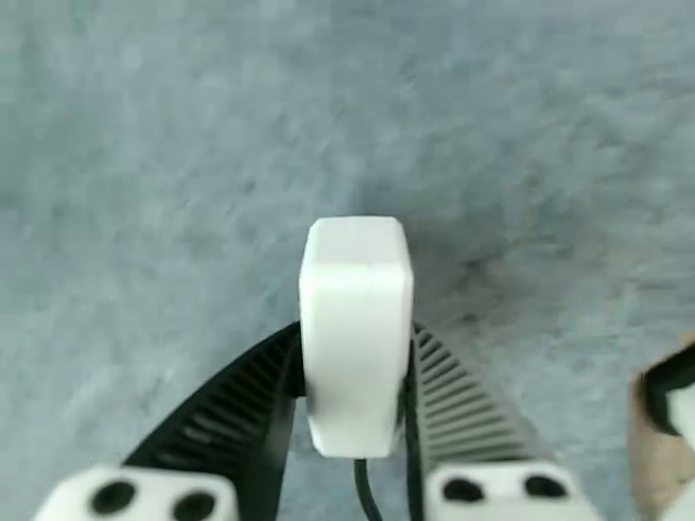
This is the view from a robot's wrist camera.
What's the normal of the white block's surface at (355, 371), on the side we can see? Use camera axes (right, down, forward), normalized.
[-0.09, 0.49, -0.87]

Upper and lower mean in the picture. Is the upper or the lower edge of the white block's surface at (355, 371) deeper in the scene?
lower

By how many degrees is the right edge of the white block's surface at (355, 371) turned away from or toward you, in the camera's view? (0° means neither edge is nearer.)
6 deg toward

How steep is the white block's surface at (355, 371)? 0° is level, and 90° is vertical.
7 deg

